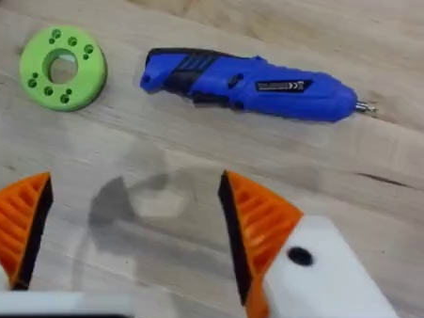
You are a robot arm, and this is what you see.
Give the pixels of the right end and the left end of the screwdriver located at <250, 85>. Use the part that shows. <376, 110> and <144, 65>
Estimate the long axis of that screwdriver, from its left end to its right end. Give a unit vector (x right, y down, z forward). (0.97, 0.22, 0.10)
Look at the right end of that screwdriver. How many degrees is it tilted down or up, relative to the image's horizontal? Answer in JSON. {"direction": "down", "degrees": 11}
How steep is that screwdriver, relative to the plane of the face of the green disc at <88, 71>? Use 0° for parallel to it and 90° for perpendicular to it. 3 degrees
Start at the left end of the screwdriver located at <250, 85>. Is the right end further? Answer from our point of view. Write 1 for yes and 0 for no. 1
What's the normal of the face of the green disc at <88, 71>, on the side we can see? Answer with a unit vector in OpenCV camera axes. (0.17, -0.05, -0.98)
